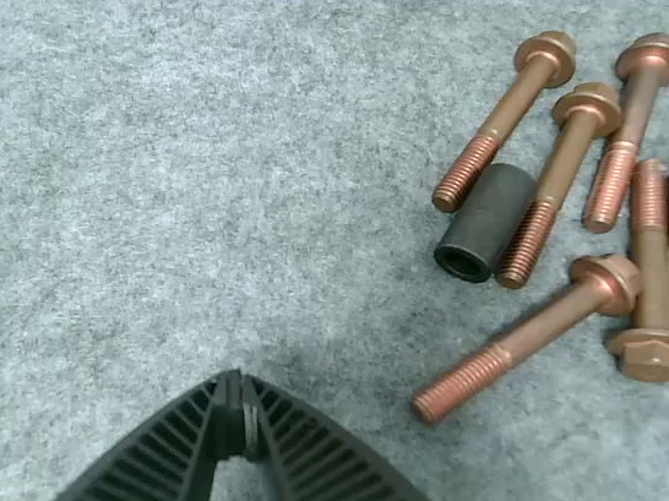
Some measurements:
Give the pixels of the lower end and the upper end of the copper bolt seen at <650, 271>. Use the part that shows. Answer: <647, 381> and <652, 159>
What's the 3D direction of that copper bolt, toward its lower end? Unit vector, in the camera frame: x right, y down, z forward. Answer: (-0.26, 0.82, -0.52)
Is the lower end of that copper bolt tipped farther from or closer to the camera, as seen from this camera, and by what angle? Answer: 34° closer to the camera.
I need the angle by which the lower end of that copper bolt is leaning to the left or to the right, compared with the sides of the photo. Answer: 1° to the left.
